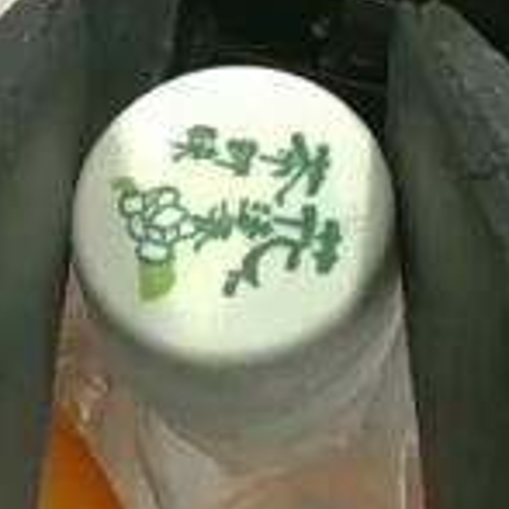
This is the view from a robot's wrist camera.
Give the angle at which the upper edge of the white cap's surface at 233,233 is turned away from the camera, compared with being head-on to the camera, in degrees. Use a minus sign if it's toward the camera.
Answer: 18
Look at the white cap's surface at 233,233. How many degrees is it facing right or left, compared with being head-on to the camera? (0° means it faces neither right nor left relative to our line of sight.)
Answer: left by 8 degrees
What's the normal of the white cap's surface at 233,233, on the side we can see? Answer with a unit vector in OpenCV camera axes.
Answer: (-0.13, -0.29, -0.95)
